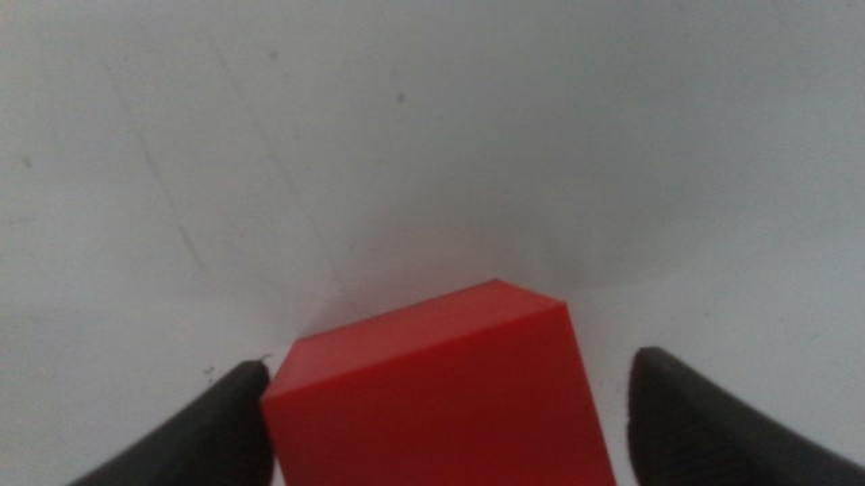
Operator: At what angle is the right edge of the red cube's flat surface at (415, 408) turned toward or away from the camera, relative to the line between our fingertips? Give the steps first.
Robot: Normal (right, down, forward): x=0.09, y=-0.03, z=-1.00
Line between the fingertips: x=1.00, y=-0.03, z=-0.01
Result: 6 deg away
